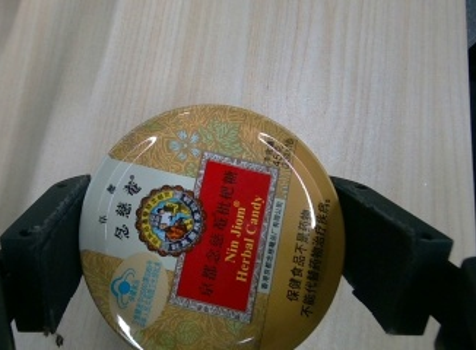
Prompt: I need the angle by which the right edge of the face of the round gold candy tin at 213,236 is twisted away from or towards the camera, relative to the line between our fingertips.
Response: Towards the camera by 1 degree

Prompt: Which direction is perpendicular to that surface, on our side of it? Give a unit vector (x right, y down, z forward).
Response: x=0.17, y=-0.11, z=-0.98

